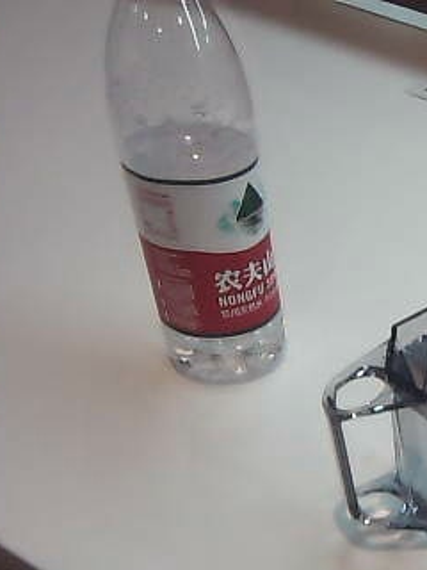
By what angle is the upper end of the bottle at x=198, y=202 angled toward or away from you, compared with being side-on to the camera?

Toward by 32 degrees.

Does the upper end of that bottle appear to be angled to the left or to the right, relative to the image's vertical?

Left.

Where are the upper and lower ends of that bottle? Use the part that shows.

x=162, y=0 and x=232, y=381

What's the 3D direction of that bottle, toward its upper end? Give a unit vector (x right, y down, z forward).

(-0.11, -0.80, -0.59)

